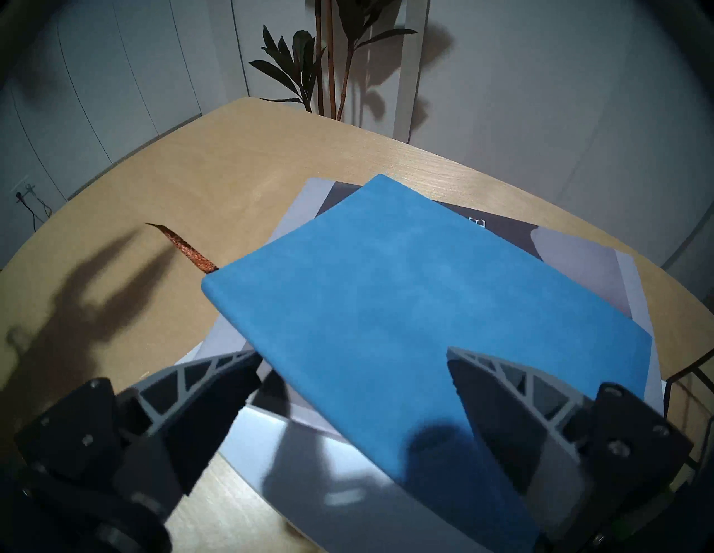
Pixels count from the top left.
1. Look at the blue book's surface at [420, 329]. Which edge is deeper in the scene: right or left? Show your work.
Normal (right, down, forward): [0.07, -0.59, -0.80]
Result: right
